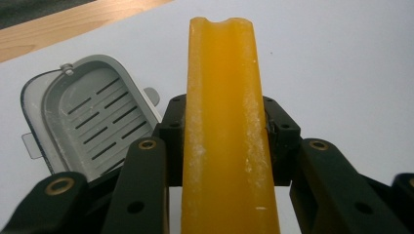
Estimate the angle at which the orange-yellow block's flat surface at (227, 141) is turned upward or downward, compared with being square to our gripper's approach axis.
42 degrees up
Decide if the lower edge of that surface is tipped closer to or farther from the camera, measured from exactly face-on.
closer
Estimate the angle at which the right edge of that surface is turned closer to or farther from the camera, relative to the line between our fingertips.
0 degrees
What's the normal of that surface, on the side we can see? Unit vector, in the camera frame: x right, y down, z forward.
x=-0.01, y=-0.42, z=-0.91
